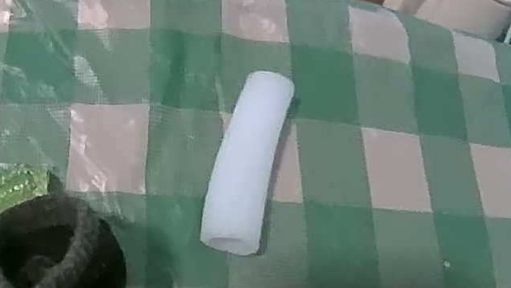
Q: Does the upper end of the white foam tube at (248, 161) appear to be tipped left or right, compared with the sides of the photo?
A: right
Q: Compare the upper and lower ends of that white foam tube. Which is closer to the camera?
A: the lower end
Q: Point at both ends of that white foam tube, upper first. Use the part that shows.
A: (273, 71) and (220, 250)
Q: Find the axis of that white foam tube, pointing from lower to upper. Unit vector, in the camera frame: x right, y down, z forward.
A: [0.26, -0.86, 0.44]
